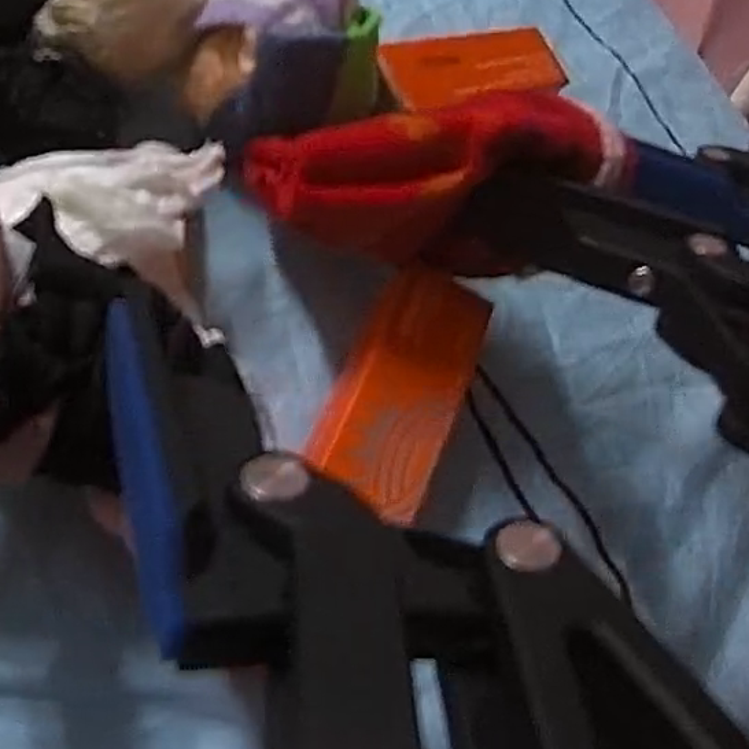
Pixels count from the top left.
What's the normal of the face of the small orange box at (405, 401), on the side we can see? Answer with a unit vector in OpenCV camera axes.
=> x=0.41, y=-0.43, z=-0.81
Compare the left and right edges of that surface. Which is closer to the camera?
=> the left edge
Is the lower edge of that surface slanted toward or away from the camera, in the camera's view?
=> toward the camera
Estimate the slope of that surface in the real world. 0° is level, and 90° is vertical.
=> 2°
